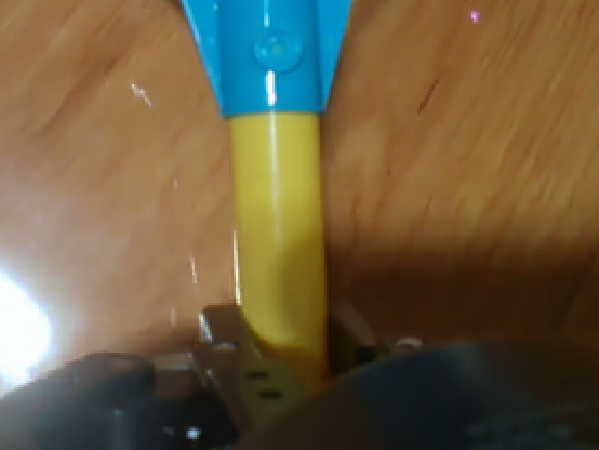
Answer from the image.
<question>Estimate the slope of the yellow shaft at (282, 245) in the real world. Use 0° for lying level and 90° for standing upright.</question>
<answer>8 deg</answer>
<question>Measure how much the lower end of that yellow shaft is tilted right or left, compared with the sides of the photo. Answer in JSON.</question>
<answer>{"direction": "right", "degrees": 4}</answer>
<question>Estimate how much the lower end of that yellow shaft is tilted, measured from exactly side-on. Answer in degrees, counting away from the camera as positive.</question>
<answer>5</answer>
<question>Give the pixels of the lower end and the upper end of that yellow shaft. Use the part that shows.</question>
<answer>(292, 383) and (273, 113)</answer>
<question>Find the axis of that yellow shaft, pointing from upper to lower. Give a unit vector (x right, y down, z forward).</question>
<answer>x=0.06, y=1.00, z=0.06</answer>
